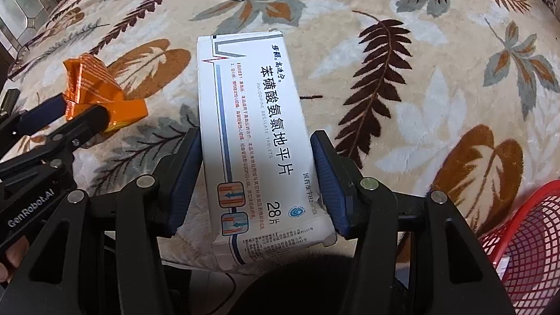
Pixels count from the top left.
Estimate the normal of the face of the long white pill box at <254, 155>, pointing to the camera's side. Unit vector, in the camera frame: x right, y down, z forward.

[0.08, -0.21, -0.97]

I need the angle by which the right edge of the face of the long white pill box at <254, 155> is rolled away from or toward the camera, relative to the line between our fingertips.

toward the camera by 1°

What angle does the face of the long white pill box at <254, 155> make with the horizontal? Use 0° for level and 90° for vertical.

15°

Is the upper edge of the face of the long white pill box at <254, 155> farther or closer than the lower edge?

farther

